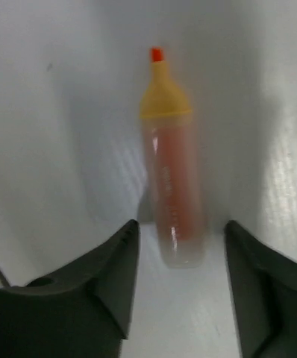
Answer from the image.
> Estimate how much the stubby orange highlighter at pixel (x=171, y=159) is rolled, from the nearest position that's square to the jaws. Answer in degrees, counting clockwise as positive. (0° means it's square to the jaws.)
-6
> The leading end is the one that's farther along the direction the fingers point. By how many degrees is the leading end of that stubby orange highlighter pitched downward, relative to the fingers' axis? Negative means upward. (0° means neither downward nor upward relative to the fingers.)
-61
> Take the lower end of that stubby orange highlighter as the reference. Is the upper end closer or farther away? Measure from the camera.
Closer
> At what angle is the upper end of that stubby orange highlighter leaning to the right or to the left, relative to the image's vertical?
Left by 7 deg
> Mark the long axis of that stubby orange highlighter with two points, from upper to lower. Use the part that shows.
(x=157, y=47) and (x=185, y=266)
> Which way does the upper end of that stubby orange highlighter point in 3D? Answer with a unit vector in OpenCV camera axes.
(-0.15, -0.94, -0.31)
